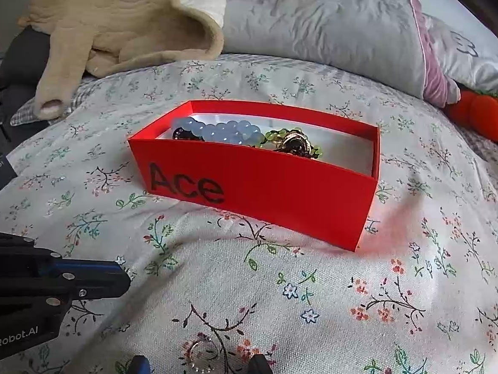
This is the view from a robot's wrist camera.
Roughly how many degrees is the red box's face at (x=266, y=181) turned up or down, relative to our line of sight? 35° down
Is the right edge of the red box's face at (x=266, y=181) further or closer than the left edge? closer
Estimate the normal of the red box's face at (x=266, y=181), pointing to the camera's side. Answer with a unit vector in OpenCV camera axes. [-0.41, 0.55, -0.73]
